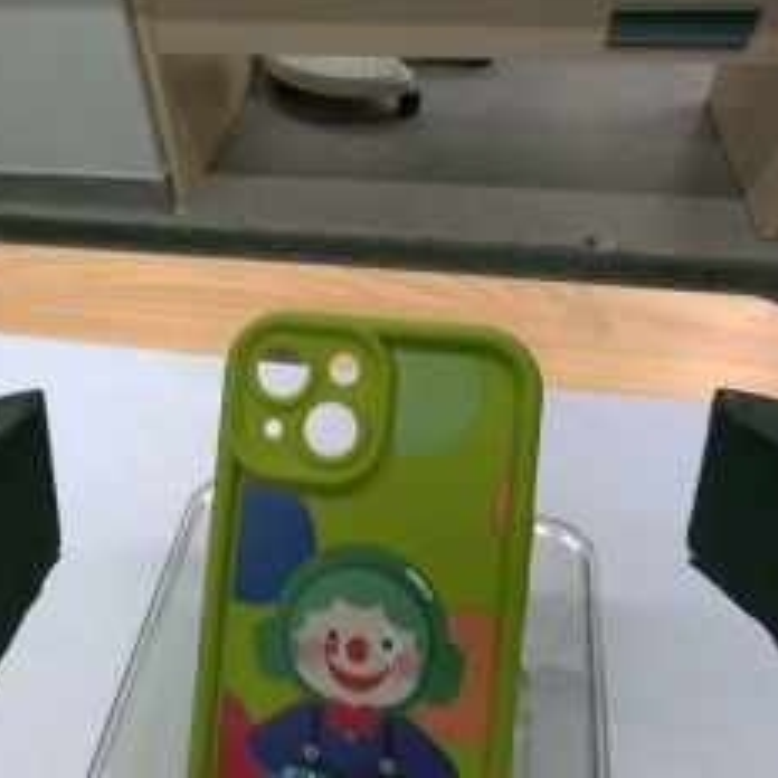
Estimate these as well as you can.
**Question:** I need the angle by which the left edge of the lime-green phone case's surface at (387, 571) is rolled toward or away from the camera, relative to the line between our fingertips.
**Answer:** Away from the camera by 11 degrees.

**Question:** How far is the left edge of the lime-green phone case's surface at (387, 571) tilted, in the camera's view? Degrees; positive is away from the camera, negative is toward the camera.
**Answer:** 4

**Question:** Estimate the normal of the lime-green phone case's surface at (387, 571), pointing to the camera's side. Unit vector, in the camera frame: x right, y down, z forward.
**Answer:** x=-0.07, y=-0.05, z=-1.00

